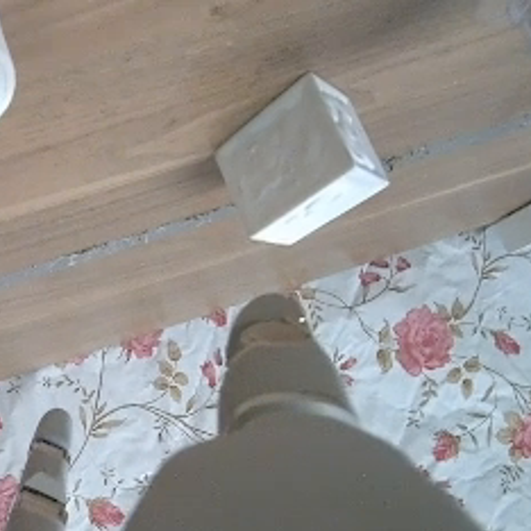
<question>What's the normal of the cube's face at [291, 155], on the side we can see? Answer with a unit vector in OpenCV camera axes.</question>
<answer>(-0.40, -0.09, -0.91)</answer>
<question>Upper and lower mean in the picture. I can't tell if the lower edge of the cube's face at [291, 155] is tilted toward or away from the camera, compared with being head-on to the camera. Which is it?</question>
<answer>toward</answer>
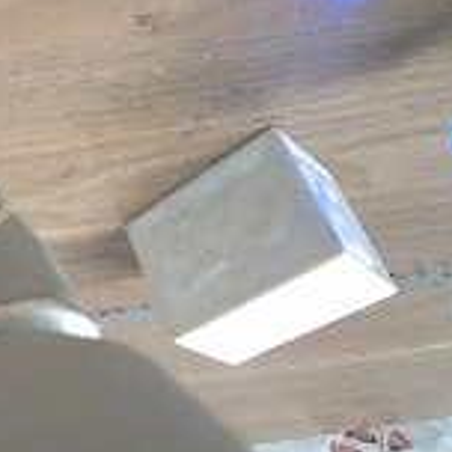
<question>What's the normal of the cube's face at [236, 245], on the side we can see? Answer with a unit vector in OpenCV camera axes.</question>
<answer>(-0.37, -0.30, -0.88)</answer>
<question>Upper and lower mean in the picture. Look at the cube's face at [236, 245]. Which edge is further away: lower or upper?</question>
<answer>upper</answer>
